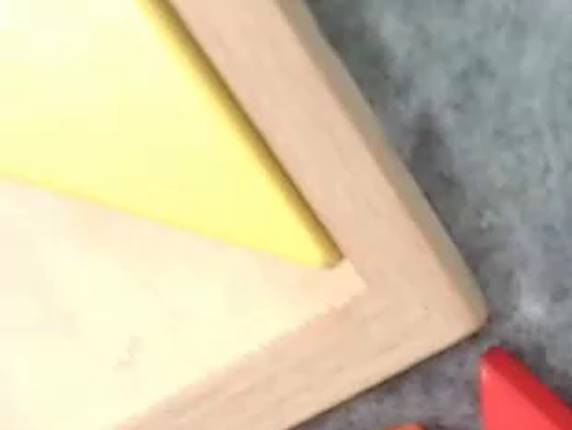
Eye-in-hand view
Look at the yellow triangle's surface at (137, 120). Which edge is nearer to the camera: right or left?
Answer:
the right edge
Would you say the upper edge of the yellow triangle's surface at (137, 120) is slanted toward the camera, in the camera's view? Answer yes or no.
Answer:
yes
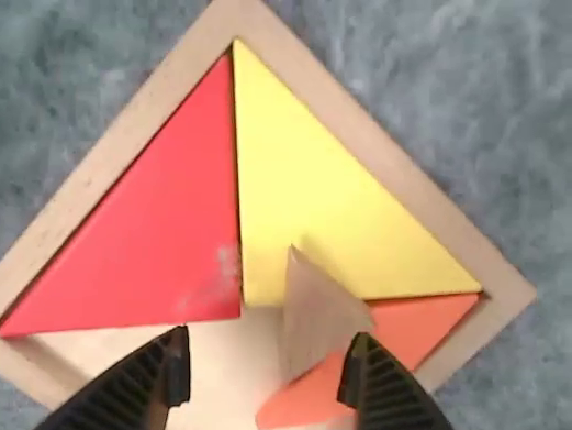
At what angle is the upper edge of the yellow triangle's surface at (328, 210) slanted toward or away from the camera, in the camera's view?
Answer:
toward the camera by 11°
